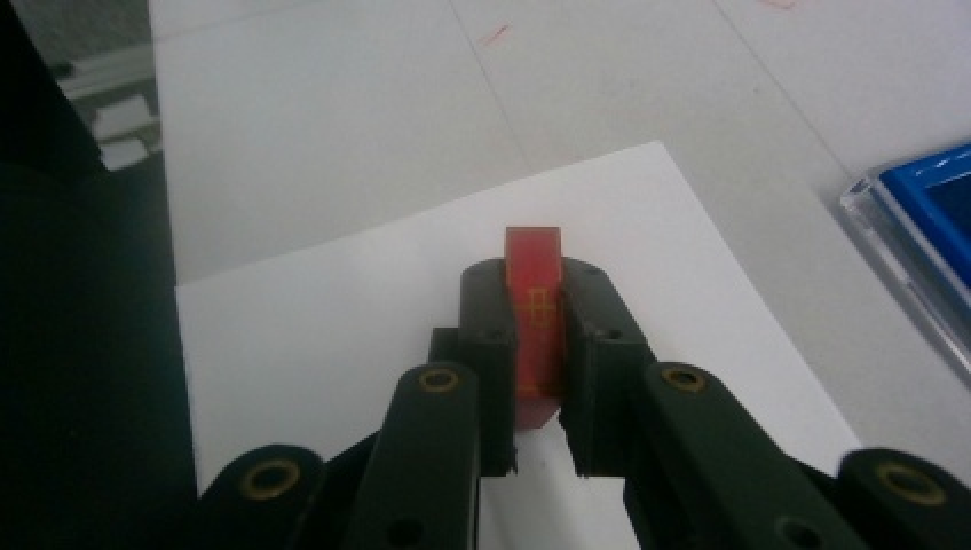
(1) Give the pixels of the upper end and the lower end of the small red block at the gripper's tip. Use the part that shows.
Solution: [530, 226] and [544, 427]
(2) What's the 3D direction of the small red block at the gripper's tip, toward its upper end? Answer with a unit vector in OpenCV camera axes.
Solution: x=-0.03, y=-0.91, z=0.42
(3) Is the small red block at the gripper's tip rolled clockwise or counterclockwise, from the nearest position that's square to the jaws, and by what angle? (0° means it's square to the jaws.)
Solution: 2° counterclockwise
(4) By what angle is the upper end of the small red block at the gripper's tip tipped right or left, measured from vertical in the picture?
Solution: 4° left
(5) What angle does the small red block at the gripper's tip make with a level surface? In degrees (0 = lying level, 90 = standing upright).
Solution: 1°
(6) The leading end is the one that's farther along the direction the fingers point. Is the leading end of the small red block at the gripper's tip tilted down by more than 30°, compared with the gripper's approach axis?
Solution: no
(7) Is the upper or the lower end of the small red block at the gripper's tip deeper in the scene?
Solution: upper
